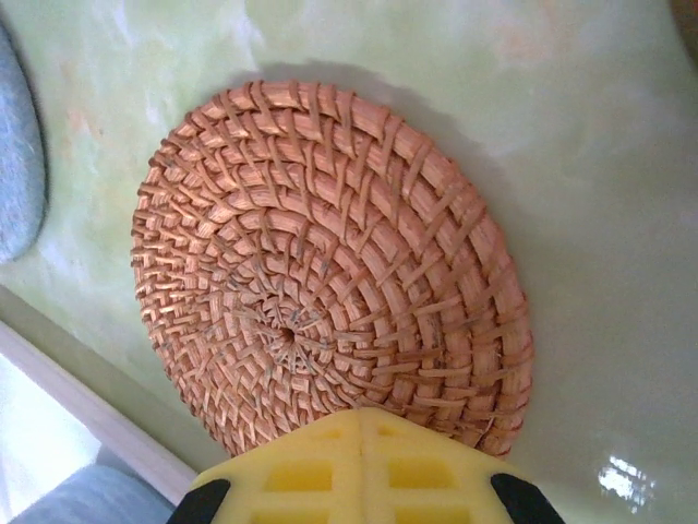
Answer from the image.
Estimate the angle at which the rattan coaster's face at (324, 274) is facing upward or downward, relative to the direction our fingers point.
8° up

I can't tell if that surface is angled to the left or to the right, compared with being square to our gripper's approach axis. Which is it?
left

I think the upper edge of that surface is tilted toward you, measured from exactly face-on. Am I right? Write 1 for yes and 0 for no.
1

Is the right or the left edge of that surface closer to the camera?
right

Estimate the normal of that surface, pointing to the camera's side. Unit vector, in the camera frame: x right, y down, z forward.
x=-0.49, y=0.26, z=-0.83

